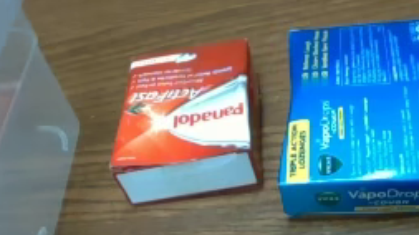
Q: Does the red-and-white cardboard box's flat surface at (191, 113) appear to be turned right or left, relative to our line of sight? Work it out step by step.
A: Normal (right, down, forward): [-0.25, -0.69, -0.69]
Result: left
